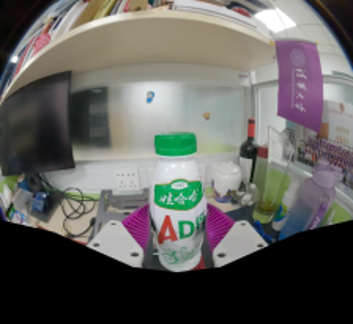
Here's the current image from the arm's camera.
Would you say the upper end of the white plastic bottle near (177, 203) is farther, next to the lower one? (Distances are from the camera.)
No.
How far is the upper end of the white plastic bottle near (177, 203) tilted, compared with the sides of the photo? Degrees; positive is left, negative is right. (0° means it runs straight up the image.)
2
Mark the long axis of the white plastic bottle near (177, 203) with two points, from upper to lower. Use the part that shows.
(175, 132) and (179, 271)
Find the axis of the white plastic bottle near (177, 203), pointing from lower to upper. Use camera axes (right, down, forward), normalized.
[-0.03, -1.00, -0.09]
